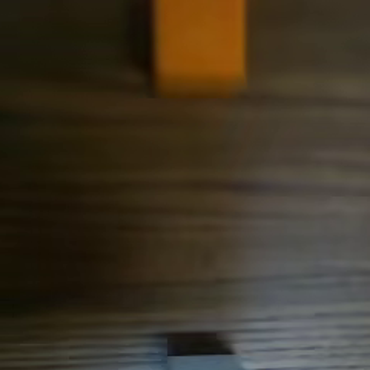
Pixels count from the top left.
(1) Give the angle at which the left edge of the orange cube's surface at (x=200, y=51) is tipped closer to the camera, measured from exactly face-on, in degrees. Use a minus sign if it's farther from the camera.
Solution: 6
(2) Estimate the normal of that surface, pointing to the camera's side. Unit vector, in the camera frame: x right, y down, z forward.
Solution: (0.07, -0.01, -1.00)
